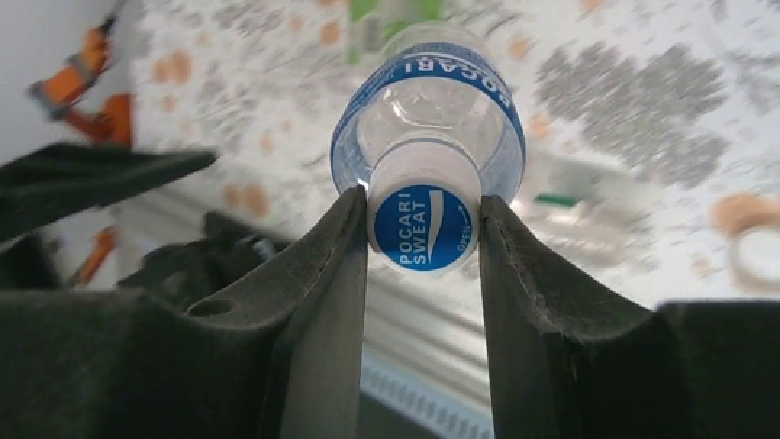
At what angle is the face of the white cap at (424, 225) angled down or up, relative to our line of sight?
Down by 26°
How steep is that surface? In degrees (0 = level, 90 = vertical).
36°
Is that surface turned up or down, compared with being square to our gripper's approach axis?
Up
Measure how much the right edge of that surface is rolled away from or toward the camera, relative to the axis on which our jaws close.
Away by 3°
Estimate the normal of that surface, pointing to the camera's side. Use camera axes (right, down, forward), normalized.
(-0.03, 0.43, -0.90)
